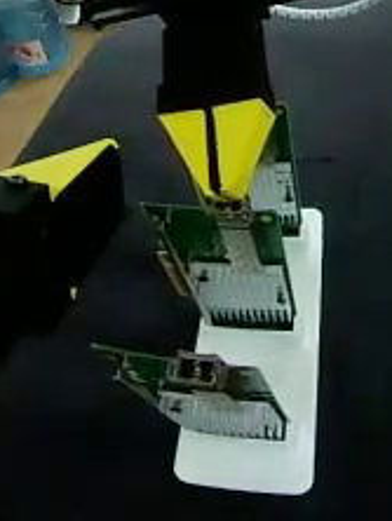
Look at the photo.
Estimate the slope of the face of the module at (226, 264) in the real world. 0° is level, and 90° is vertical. 85°
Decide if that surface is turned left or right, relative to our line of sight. left
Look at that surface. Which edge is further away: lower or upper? the lower edge
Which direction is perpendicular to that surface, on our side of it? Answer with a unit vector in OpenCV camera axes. [-0.22, 0.81, -0.54]
